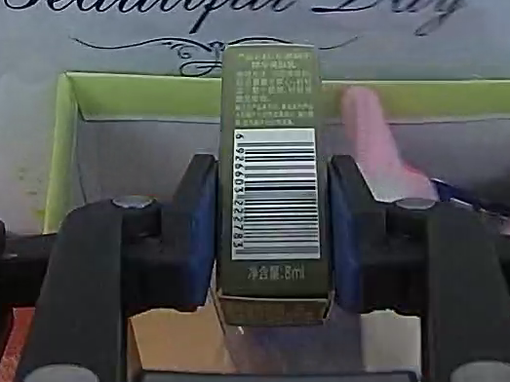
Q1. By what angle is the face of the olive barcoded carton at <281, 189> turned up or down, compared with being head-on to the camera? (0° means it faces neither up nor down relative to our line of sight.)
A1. up by 25 degrees

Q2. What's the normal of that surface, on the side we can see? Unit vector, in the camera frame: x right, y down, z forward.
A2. x=-0.02, y=-0.43, z=-0.90

